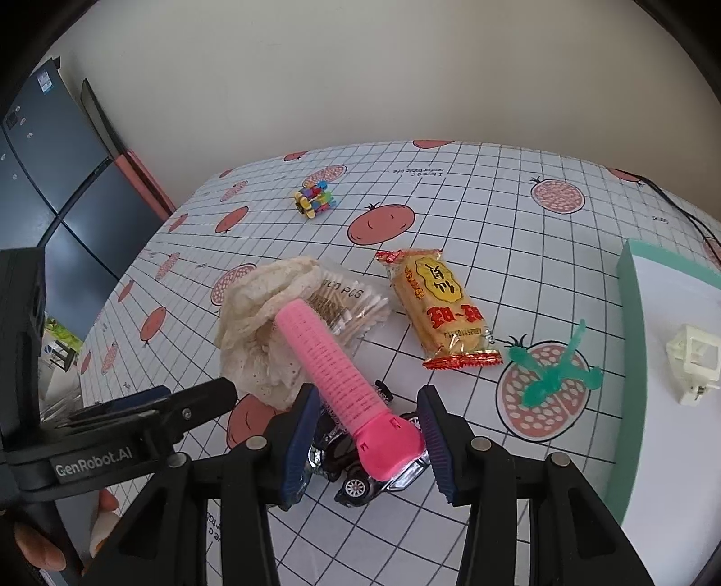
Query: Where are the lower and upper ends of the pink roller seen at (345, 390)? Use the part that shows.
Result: (409, 472) and (286, 304)
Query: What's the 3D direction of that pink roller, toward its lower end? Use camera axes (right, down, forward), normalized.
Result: x=0.56, y=0.59, z=-0.58
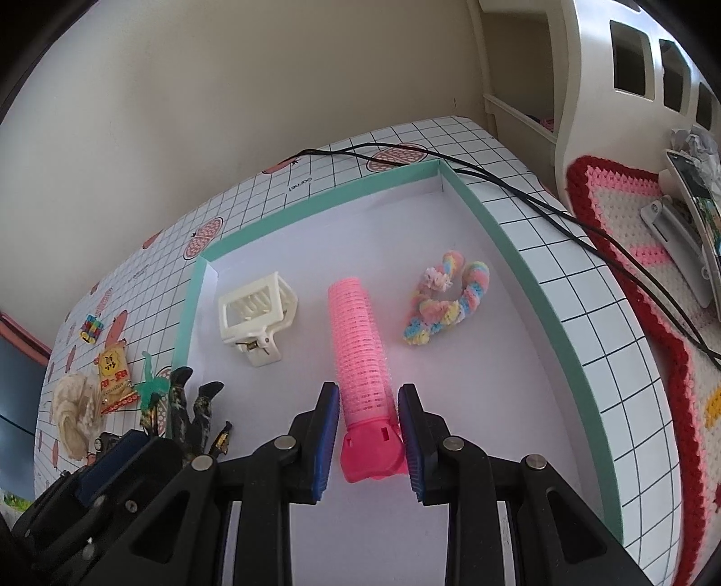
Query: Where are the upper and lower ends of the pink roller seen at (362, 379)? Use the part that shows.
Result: (345, 278) and (379, 478)
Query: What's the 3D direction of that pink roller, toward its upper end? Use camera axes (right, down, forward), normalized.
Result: x=-0.15, y=-0.75, z=0.64
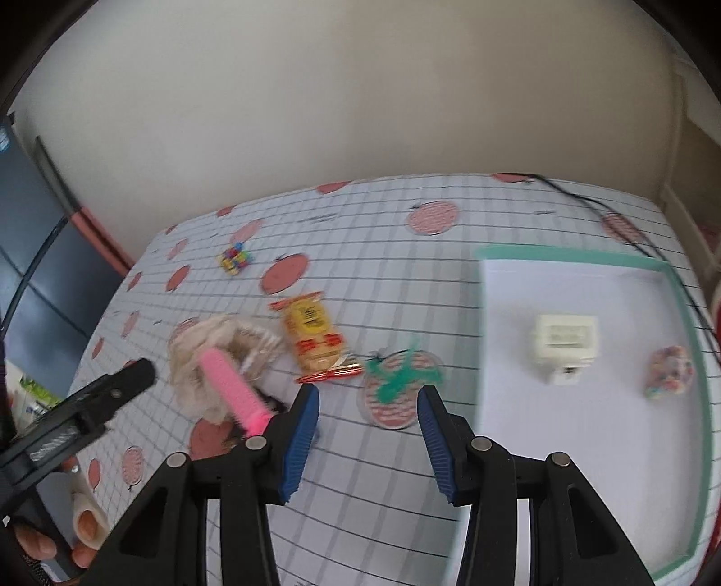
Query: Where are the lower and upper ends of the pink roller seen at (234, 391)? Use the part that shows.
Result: (265, 430) and (206, 350)
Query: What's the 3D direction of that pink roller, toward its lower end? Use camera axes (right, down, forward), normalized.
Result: x=0.73, y=0.44, z=-0.52
